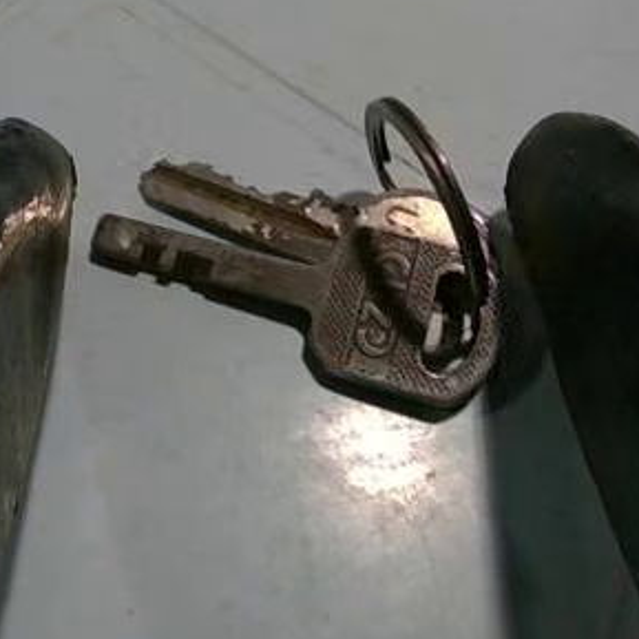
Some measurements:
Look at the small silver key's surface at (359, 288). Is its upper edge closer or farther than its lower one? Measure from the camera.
farther

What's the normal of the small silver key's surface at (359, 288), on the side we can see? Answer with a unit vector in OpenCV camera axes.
(-0.01, -0.36, -0.93)

